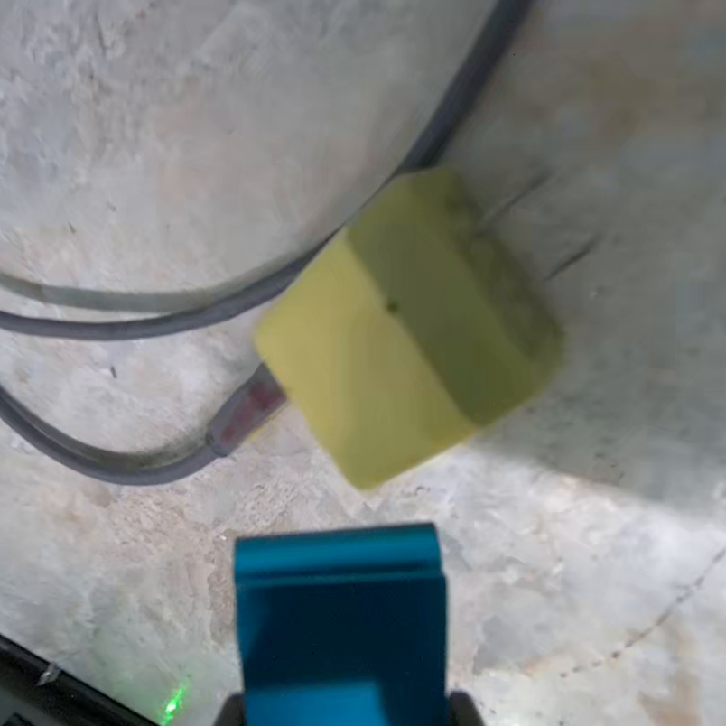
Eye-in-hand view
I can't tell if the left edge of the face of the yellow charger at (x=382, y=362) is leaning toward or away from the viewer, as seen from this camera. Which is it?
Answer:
Away from the viewer.
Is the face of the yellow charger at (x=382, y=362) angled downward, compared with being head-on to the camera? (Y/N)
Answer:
Y
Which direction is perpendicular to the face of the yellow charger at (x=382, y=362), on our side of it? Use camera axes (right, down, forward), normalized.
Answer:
(-0.49, 0.34, -0.80)
